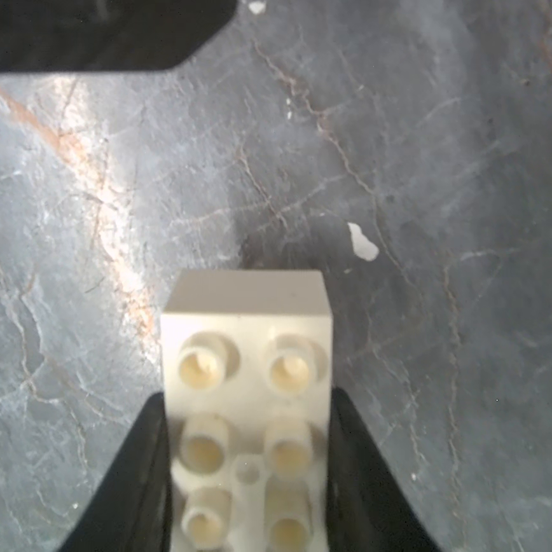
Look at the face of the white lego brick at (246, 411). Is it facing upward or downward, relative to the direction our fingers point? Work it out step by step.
Normal (right, down, forward): [0.01, 0.35, -0.94]
Fingers: [-0.05, -0.64, 0.77]
Result: upward
